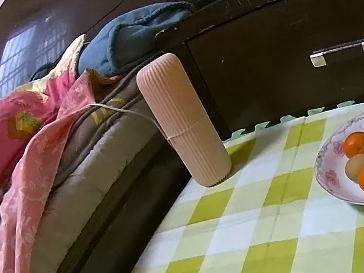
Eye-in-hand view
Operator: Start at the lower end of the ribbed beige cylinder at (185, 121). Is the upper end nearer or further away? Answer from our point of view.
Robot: Nearer.
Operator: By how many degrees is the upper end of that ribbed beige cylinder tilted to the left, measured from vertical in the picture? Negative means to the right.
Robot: 30
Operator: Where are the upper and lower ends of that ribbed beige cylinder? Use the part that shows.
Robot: (151, 61) and (220, 181)
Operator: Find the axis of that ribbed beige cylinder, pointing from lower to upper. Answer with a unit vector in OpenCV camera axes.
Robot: [-0.52, -0.80, -0.31]
